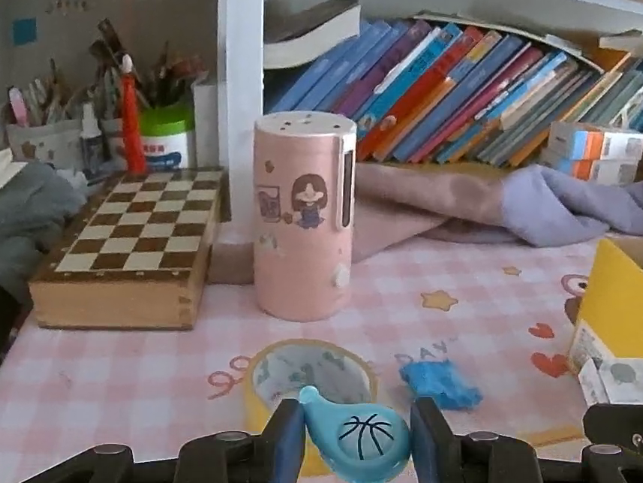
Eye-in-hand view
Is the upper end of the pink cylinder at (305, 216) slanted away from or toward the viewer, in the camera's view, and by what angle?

25° toward

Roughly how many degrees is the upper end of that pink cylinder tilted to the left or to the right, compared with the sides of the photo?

0°

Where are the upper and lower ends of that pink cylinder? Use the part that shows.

(305, 111) and (306, 321)

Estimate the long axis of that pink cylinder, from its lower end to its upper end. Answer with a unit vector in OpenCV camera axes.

[0.01, -0.90, -0.44]

